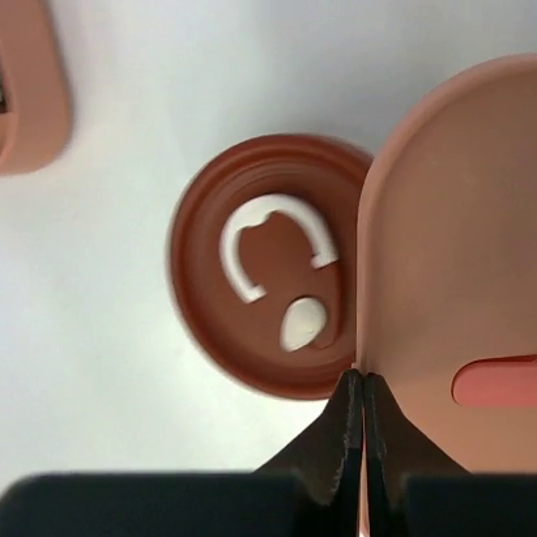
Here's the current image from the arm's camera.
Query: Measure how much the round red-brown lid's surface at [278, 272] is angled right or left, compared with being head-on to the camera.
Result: 25 deg left.
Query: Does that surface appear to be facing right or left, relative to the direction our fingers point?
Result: Left.
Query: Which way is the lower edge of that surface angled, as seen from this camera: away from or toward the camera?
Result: Away.
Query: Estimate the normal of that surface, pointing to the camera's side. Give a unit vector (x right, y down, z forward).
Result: [-0.43, 0.20, -0.88]
